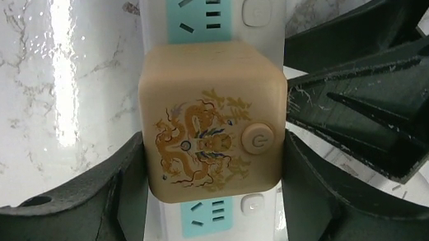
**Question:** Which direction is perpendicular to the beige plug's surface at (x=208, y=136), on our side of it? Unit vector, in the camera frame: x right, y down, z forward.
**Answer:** x=0.14, y=0.36, z=-0.92

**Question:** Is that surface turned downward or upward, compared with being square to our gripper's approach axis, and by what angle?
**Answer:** 33° up

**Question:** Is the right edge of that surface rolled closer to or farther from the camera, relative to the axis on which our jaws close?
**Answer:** farther

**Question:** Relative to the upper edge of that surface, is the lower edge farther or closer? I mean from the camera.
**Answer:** farther

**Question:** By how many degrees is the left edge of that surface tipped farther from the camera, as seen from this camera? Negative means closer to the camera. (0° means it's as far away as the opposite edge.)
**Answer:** -8

